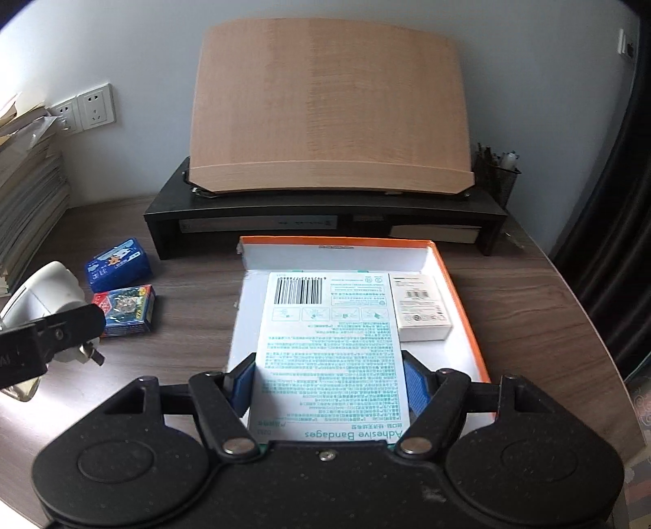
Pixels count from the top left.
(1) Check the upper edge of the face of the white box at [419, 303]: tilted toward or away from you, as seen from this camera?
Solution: away from me
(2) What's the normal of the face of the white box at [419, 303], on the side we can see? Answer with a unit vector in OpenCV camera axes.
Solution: x=0.03, y=-0.75, z=-0.67
